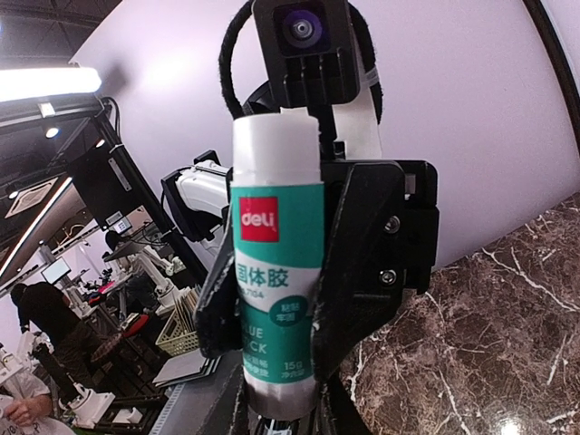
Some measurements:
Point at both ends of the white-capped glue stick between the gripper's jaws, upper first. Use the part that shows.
column 277, row 113 and column 278, row 421
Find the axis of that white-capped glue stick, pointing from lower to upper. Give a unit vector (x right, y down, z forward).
(0.00, -1.00, -0.09)
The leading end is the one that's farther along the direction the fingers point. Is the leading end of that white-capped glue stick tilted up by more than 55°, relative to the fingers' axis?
yes
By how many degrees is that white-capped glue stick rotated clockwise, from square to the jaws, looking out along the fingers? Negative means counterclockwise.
0
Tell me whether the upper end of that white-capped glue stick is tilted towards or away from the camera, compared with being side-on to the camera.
towards
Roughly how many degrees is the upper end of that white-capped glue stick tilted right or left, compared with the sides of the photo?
0°
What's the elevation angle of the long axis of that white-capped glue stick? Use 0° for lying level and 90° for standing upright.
57°
